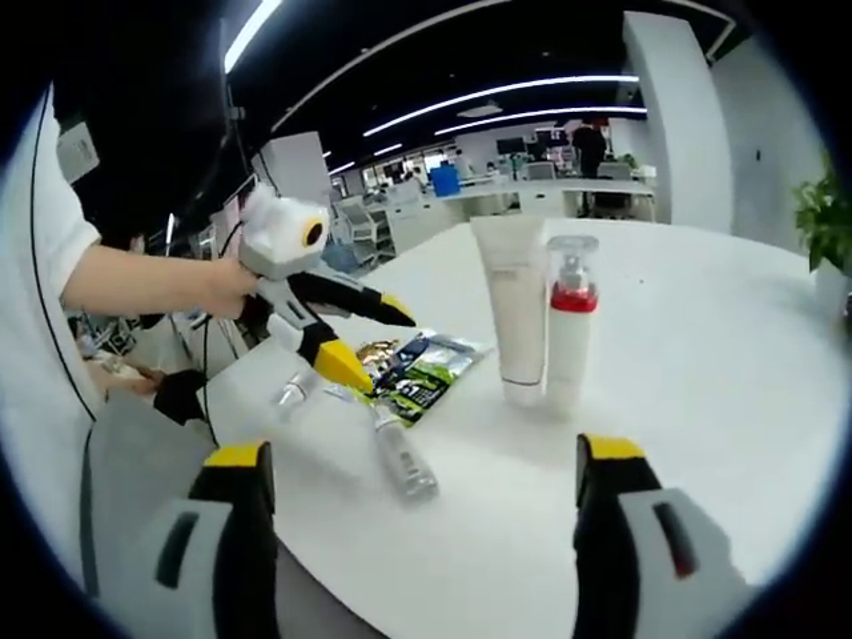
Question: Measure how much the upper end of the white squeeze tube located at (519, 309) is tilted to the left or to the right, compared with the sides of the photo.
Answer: to the left by 4°

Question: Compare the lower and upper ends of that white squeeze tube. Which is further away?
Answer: the lower end

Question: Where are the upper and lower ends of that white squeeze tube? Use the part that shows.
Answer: (509, 213) and (521, 406)

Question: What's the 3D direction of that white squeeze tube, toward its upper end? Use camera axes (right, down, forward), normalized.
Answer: x=-0.20, y=-0.88, z=-0.42

